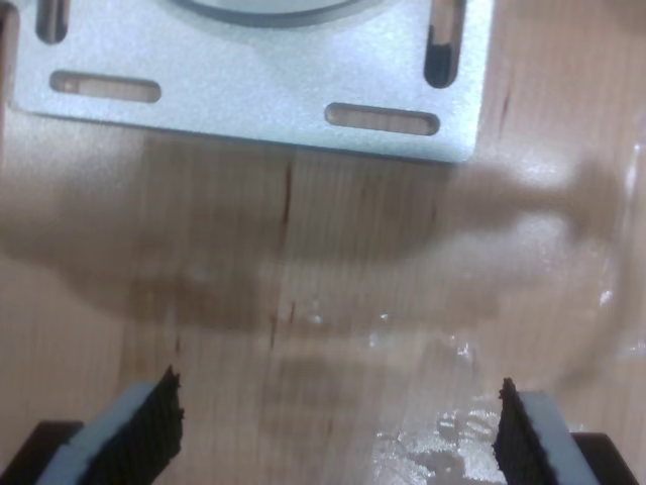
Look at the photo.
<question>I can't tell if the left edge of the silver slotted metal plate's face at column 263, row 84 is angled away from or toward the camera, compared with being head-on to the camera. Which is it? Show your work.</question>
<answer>Normal (right, down, forward): [-0.07, 0.10, -0.99]
Result: away</answer>
